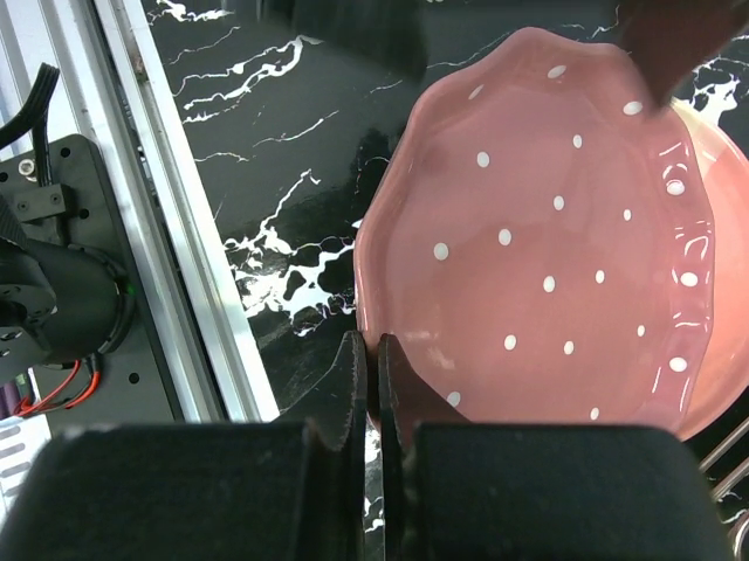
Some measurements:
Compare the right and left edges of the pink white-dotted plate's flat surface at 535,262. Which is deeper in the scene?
The right edge

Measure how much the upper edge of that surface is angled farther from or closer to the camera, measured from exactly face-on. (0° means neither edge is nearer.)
2 degrees closer to the camera

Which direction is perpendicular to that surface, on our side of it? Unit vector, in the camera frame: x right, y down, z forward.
x=0.30, y=0.06, z=-0.95

